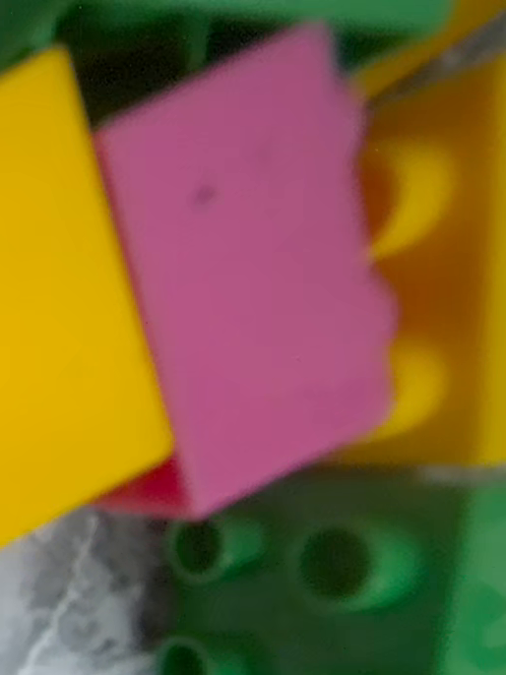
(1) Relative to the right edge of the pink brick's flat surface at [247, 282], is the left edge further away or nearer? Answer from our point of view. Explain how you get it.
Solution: Normal (right, down, forward): (0.70, -0.02, -0.71)
Result: nearer
